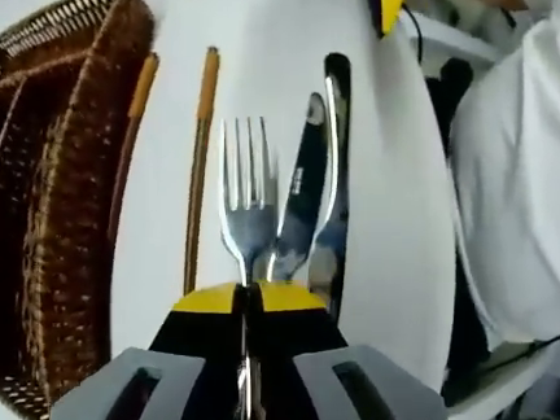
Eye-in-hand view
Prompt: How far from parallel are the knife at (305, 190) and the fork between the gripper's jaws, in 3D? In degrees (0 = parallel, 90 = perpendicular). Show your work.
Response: Ends: lower (283, 284); upper (320, 94)
Axis, upper to lower (right, down, forward): (-0.21, 0.96, -0.19)
Other ends: upper (243, 118); lower (252, 285)
Other axis, lower to upper: (-0.11, -0.92, 0.39)
Result: 22°.

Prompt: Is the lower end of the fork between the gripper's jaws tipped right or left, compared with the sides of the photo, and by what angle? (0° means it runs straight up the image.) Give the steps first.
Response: Ends: lower (252, 285); upper (243, 118)
Result: Right by 3°.

